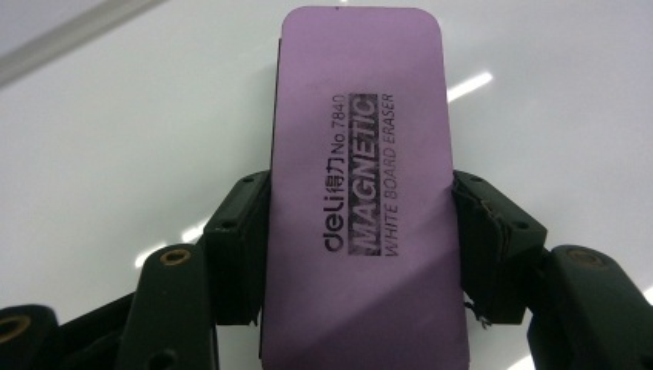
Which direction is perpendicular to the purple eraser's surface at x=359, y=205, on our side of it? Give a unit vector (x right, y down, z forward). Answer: [0.03, -0.23, -0.97]
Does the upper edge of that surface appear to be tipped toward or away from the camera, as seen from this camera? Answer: away from the camera
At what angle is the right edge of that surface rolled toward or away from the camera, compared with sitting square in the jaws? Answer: away from the camera by 1 degree
